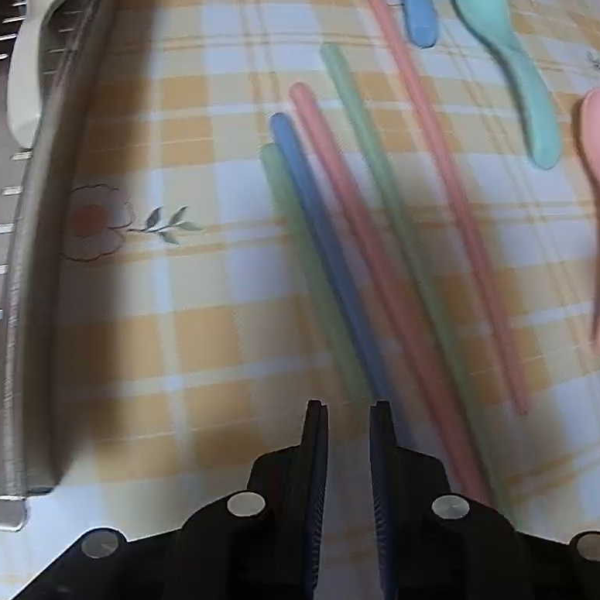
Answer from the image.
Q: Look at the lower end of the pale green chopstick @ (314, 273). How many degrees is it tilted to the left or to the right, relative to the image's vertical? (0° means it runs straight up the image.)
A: Right by 21 deg.
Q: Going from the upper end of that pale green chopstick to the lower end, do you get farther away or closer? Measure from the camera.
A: Closer.
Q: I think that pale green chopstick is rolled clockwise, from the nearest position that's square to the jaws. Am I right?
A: No.
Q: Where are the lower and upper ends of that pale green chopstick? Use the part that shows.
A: (363, 401) and (266, 144)
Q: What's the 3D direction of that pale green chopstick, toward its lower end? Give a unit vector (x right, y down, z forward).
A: x=0.33, y=0.90, z=-0.30
